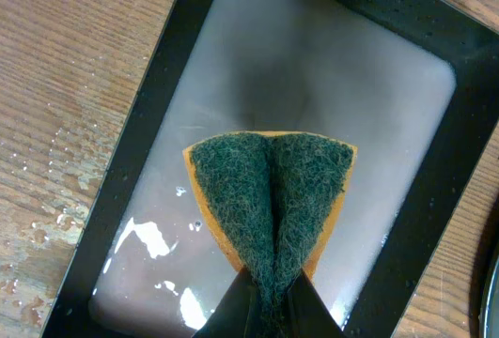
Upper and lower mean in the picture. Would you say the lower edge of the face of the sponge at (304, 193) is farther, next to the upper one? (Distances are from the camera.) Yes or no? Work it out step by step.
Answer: Normal (right, down, forward): (-0.03, -0.48, -0.88)
Result: no
